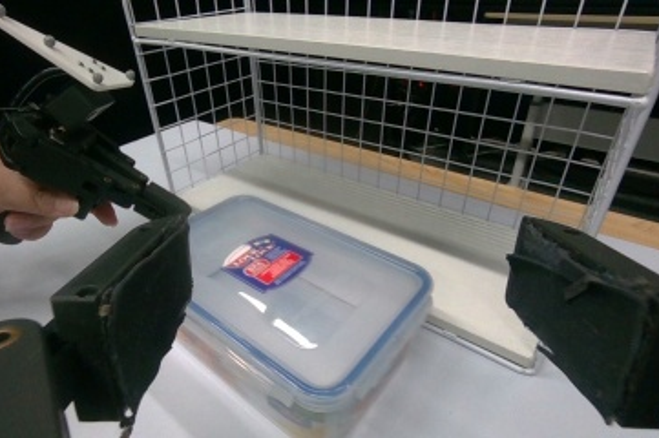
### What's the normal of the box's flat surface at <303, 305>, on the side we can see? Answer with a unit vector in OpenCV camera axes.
x=0.01, y=-0.83, z=-0.56

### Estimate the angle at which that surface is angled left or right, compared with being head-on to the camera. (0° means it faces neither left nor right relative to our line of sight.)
Left by 2°.

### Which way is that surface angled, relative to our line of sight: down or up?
Up.

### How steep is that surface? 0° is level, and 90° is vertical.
1°.

